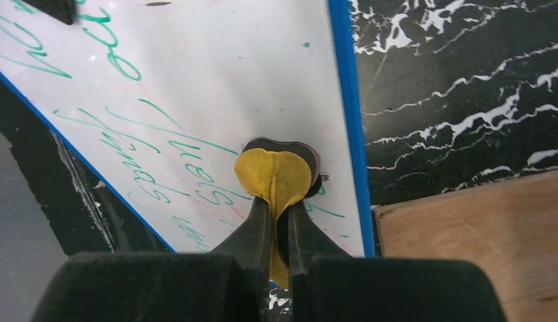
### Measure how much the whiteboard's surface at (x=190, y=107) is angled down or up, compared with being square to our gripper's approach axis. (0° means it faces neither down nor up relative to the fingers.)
Up by 1°.

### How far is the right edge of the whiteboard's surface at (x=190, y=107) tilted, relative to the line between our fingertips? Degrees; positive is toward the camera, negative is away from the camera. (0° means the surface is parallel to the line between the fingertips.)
19

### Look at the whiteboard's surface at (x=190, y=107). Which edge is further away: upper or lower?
Lower.

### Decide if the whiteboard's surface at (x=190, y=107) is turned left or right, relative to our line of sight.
Left.

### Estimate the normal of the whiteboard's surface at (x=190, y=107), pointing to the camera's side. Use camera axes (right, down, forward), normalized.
x=-0.33, y=0.70, z=-0.63

